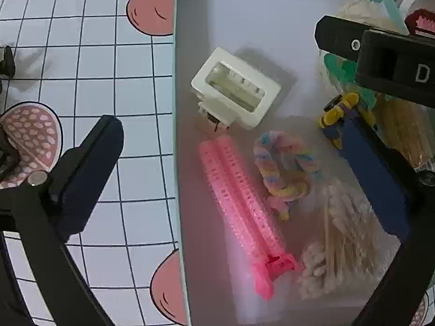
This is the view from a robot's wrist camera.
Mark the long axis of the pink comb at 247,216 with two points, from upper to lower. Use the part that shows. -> 210,138 and 287,291
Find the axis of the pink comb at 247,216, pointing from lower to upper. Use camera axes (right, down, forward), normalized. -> [-0.40, -0.91, 0.09]
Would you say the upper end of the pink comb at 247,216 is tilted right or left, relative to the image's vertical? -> Left.
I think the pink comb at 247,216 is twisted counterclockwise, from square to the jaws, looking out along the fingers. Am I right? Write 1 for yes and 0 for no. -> 1
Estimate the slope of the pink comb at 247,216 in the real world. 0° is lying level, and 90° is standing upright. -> 0°.
